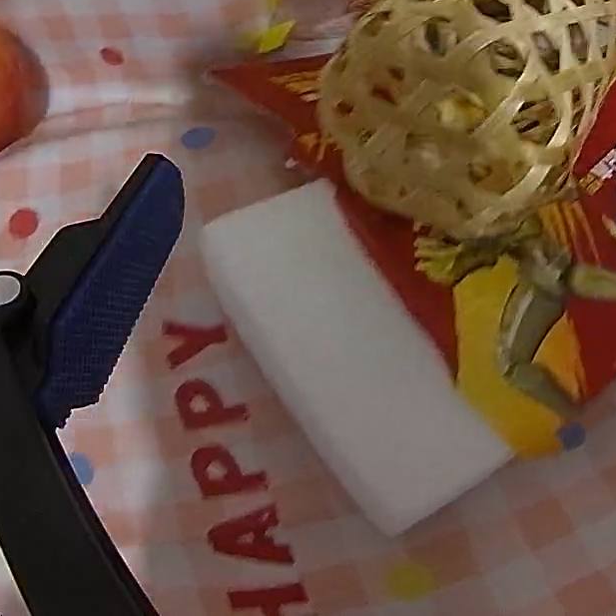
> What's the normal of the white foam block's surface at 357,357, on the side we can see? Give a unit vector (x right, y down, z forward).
[-0.08, -0.41, -0.91]
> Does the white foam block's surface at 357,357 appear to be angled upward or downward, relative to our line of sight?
up
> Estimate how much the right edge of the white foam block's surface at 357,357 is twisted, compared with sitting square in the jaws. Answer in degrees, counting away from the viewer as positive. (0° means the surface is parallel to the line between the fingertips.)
1
